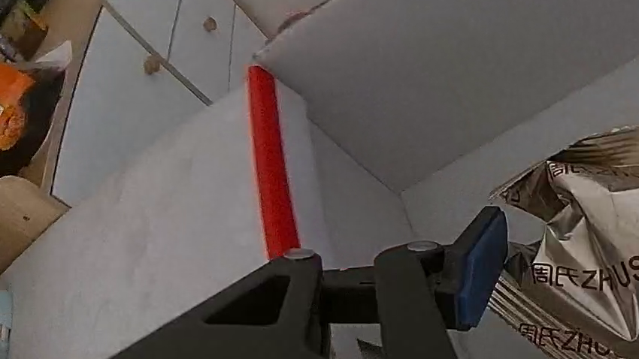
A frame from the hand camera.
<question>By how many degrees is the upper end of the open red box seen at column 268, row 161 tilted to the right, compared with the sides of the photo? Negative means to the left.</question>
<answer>-7</answer>
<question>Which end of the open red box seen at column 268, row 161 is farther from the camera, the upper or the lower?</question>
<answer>upper</answer>
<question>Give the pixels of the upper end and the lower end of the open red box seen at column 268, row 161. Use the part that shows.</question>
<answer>column 259, row 64 and column 284, row 257</answer>
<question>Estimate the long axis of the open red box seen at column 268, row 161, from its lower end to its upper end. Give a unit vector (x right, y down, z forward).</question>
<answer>[-0.16, -0.76, 0.63]</answer>
